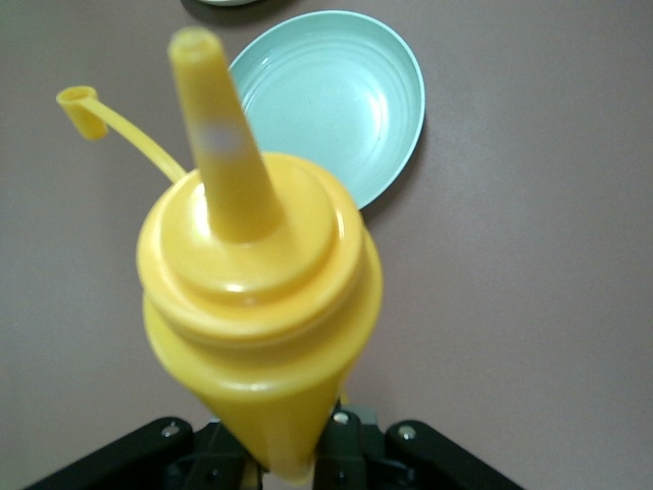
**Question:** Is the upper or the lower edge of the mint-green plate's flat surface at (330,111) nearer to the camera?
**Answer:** Lower.

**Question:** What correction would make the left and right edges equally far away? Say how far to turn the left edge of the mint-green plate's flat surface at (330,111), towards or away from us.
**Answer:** Turn it towards us by 20°.

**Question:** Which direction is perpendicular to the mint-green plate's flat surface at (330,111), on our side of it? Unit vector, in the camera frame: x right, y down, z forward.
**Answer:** [-0.31, -0.17, -0.93]

